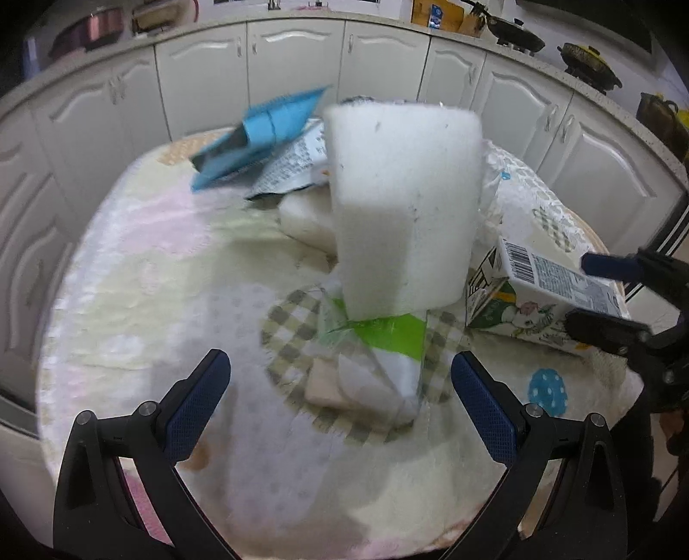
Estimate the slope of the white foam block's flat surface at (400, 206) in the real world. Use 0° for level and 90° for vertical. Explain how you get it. Normal (right, down, forward): (0.13, 0.54, -0.83)
Up: (0.09, -0.59, -0.80)
Result: 69°
